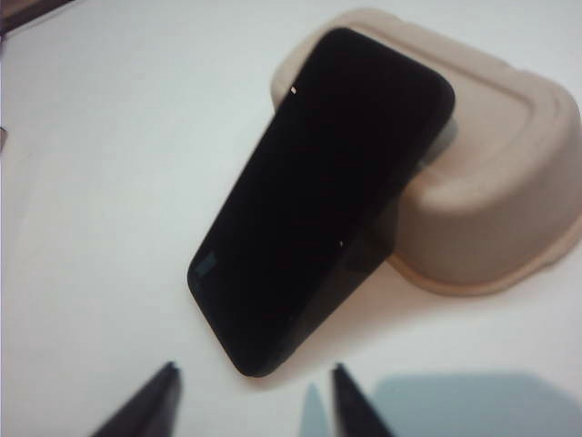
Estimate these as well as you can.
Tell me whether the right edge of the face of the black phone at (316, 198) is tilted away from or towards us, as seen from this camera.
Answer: Towards
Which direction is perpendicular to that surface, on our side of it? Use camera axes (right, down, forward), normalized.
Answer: (-0.62, -0.10, -0.78)
